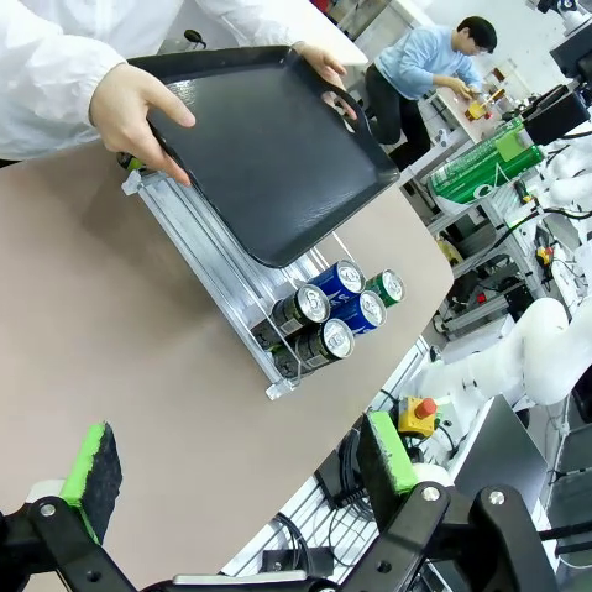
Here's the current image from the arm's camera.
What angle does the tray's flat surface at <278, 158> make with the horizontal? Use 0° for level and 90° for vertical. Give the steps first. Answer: Normal (right, down, forward): x=0.60, y=-0.38, z=-0.70
Up: x=0.60, y=-0.38, z=-0.70
Result: 0°.
